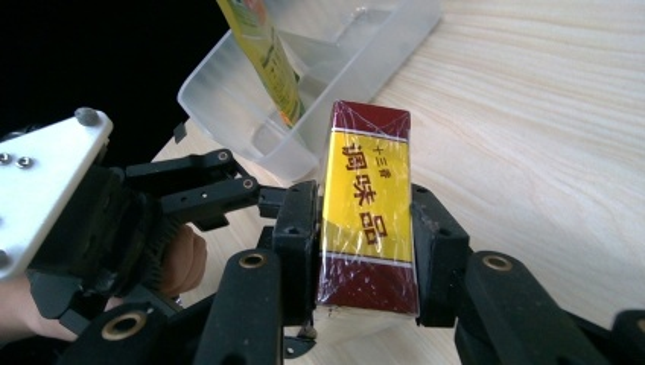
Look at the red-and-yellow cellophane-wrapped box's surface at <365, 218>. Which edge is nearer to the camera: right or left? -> left
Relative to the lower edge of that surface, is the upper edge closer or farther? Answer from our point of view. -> farther
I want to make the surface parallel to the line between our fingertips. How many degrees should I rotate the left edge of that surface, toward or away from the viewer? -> turn it away from the viewer by 7°
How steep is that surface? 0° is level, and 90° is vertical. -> 41°
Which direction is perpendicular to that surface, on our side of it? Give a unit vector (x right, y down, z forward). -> x=0.13, y=-0.47, z=-0.87
